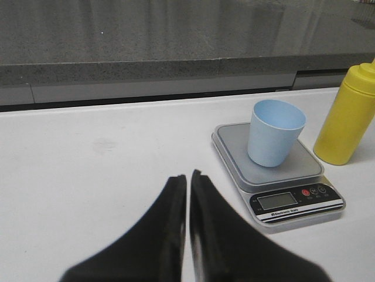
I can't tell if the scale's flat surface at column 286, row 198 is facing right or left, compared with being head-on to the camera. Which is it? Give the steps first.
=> Normal (right, down, forward): x=0.12, y=-0.70, z=-0.71
Result: Right.
